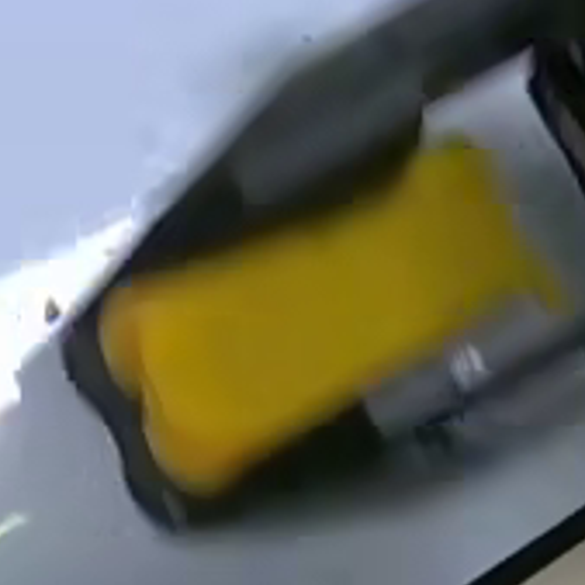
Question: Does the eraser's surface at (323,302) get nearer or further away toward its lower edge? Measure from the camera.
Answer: nearer

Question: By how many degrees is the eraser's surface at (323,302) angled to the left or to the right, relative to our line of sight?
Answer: to the right by 15°

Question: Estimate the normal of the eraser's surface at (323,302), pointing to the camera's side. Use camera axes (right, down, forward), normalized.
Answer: [0.21, -0.42, -0.88]

